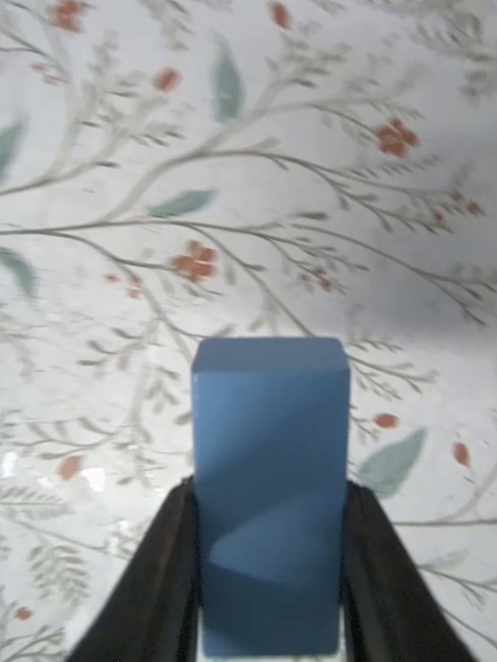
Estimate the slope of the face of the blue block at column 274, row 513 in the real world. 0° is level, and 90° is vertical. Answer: 8°
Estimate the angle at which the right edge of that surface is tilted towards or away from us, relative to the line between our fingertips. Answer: 2° away
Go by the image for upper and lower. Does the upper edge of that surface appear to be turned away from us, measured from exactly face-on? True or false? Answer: false
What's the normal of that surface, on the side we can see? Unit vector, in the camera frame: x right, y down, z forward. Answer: x=-0.03, y=0.28, z=-0.96
